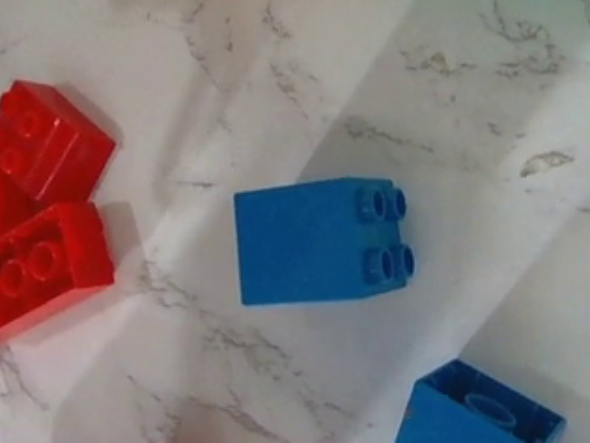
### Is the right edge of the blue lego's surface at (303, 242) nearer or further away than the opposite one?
nearer

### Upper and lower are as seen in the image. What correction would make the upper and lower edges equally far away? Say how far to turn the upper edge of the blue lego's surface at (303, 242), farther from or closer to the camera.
turn it farther from the camera by 3°

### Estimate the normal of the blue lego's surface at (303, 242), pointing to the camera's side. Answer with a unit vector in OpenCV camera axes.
x=-0.50, y=0.02, z=-0.87

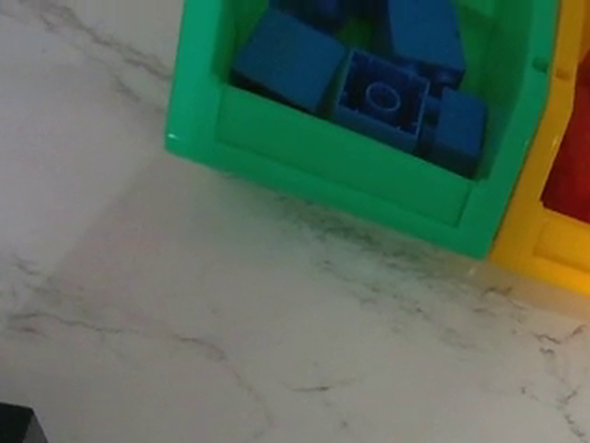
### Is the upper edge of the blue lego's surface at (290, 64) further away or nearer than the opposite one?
further away

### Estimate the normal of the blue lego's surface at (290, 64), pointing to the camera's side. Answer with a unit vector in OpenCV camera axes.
x=0.09, y=-0.56, z=-0.82

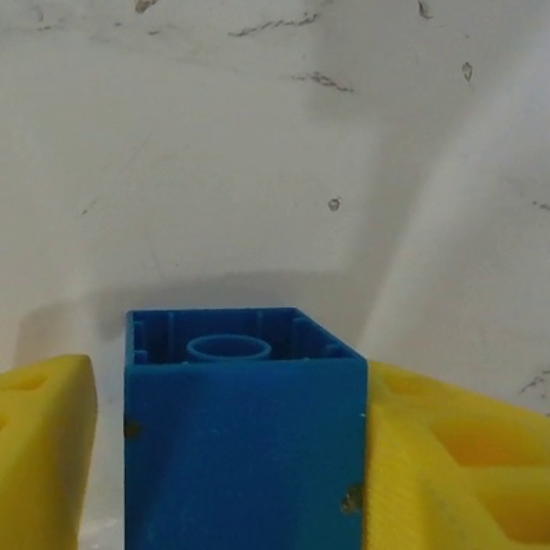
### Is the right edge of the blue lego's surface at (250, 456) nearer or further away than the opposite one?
further away

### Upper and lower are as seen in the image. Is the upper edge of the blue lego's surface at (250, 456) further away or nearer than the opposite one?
nearer

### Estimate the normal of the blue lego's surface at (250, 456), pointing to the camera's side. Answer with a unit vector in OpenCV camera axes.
x=0.27, y=0.11, z=-0.95

